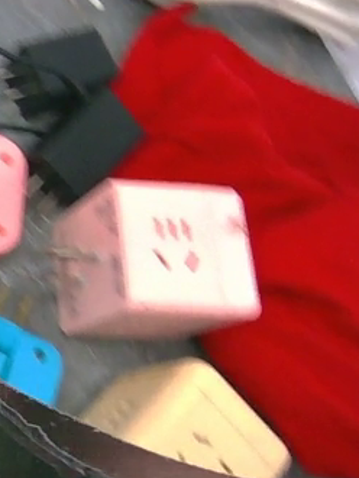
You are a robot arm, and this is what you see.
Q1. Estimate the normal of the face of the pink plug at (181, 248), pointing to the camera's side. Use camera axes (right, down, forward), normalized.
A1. (0.55, -0.34, -0.76)

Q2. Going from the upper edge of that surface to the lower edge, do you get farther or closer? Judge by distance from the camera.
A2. closer

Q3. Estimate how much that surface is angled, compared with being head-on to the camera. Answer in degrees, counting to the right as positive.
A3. 36

